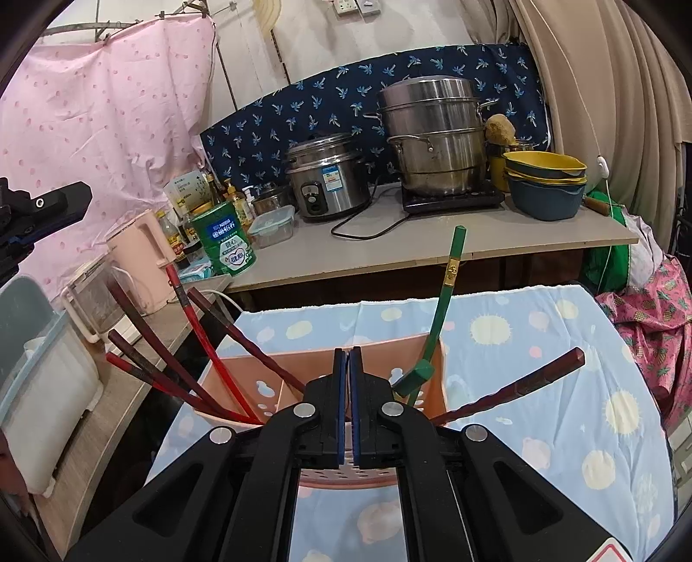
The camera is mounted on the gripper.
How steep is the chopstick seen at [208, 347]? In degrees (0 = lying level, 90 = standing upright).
66 degrees
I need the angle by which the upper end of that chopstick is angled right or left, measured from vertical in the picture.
29 degrees left
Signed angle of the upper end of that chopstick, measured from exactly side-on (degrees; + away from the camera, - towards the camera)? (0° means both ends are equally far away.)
-8
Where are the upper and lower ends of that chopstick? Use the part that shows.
[168, 264] and [258, 424]
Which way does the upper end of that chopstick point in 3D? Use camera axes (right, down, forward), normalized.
(-0.41, -0.90, -0.15)
